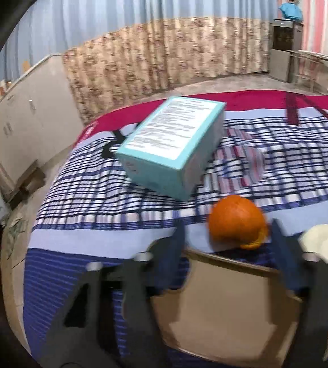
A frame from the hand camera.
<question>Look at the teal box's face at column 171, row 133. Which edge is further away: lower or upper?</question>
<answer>Upper.</answer>
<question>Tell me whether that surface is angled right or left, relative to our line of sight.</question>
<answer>Left.</answer>
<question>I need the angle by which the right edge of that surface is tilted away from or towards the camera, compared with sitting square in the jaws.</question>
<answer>2 degrees away.</answer>
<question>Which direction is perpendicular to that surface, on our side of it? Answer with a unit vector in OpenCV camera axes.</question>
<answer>[-0.24, -0.58, -0.78]</answer>
